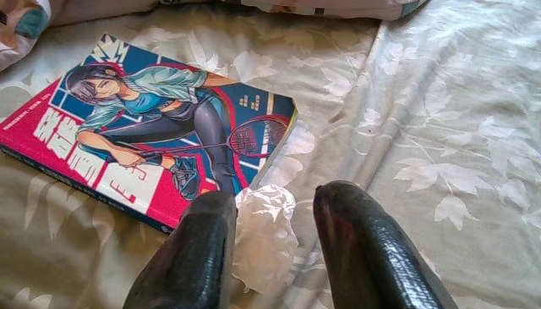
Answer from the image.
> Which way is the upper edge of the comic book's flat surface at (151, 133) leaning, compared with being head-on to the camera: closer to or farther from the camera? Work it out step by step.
Normal (right, down, forward): (0.04, -0.65, -0.76)
Result: Farther.
